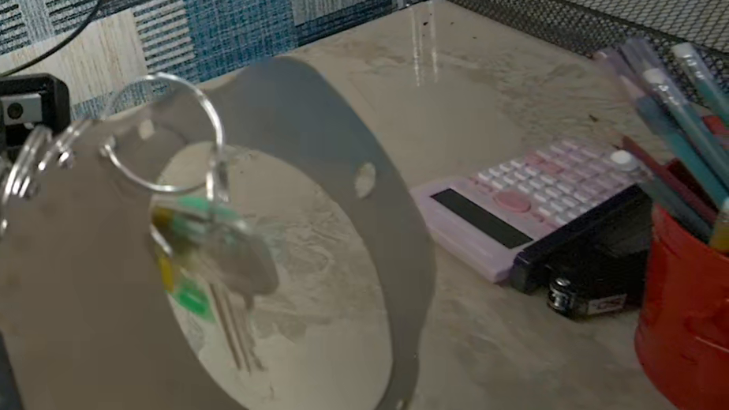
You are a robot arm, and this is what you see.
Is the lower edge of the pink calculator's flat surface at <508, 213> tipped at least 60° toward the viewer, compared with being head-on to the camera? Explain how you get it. Normal (right, down, forward): (-0.03, -0.76, -0.64)
Result: No.
